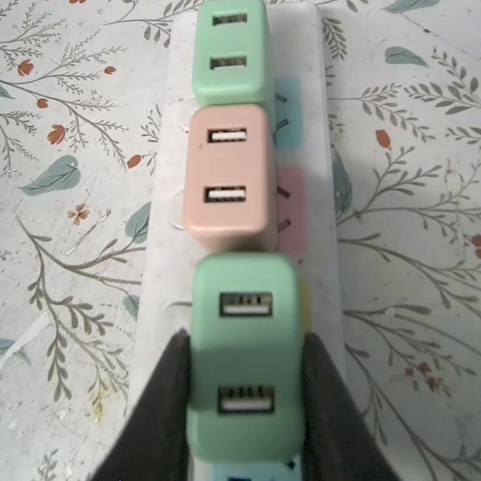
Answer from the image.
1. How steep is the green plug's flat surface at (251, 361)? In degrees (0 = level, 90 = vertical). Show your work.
Normal (right, down, forward): [-0.01, -0.09, -1.00]
Up: [-0.15, -0.17, -0.97]
Result: 9 degrees
